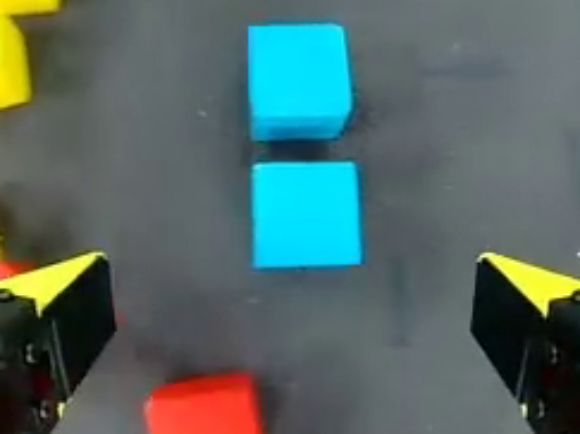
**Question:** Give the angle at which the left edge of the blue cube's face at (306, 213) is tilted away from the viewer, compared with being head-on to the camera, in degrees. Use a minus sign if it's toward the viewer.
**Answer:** -5

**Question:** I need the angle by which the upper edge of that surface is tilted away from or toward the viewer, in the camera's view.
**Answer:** away from the viewer by 5°

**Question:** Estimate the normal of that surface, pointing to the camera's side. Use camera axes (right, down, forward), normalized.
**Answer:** (0.05, -0.07, -1.00)

